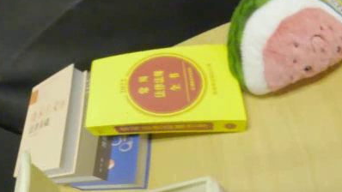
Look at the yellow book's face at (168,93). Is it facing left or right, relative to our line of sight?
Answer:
Left
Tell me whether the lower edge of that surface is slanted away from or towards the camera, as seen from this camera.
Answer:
Towards
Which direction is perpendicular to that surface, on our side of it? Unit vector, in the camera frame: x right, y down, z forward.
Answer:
(-0.19, -0.54, -0.82)
